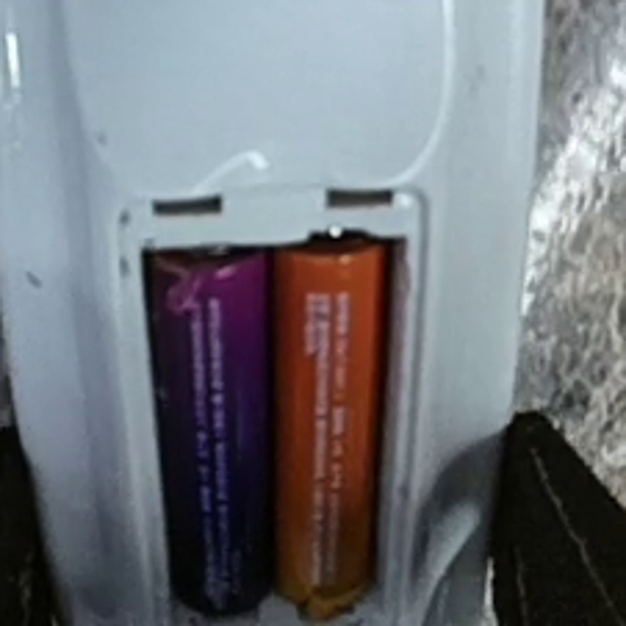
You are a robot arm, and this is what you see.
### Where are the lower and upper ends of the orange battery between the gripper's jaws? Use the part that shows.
(330, 619) and (323, 240)

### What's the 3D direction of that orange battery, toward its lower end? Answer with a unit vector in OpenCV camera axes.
[0.03, 0.85, 0.52]

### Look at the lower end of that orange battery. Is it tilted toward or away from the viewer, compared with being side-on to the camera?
Away from the viewer

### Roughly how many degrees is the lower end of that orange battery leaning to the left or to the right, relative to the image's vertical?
1 degree to the right

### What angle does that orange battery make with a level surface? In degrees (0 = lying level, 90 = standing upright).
7 degrees

